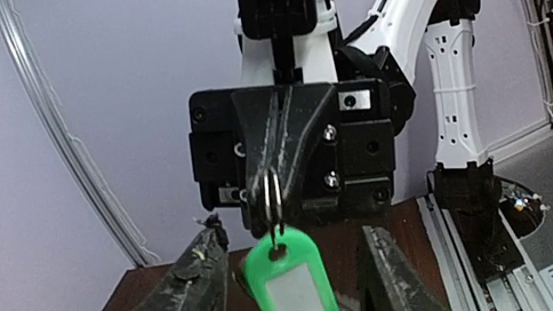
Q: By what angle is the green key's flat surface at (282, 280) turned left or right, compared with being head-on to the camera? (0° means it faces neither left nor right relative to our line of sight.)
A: left by 6 degrees
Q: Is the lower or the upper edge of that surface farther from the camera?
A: the lower edge
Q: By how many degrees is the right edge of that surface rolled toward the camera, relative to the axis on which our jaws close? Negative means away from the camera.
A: 3
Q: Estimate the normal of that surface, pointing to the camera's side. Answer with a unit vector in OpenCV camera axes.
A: x=-0.10, y=0.22, z=-0.97
